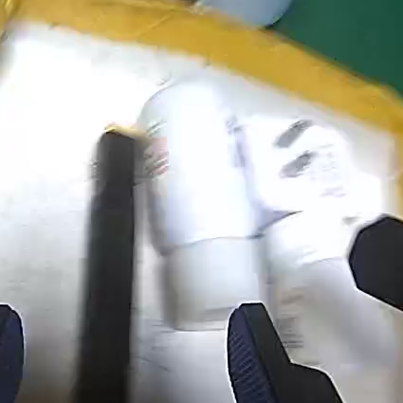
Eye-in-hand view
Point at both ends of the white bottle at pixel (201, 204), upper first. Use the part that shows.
(174, 83) and (225, 325)

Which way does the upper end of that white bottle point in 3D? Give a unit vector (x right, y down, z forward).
x=-0.19, y=-0.90, z=0.40

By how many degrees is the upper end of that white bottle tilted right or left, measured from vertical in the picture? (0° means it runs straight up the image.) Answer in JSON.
{"direction": "left", "degrees": 12}

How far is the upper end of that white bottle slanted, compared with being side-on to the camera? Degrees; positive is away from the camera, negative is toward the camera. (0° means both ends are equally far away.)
25

